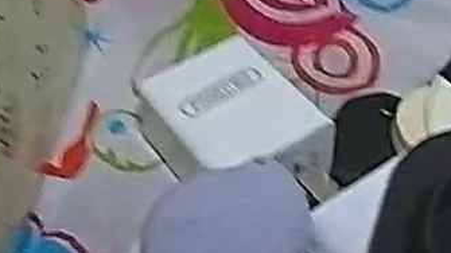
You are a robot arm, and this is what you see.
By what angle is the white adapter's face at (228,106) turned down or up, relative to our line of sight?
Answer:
40° up.
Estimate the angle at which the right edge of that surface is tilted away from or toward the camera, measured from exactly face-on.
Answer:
2° toward.
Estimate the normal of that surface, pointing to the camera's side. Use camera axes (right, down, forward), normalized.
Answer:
x=-0.02, y=-0.63, z=-0.78
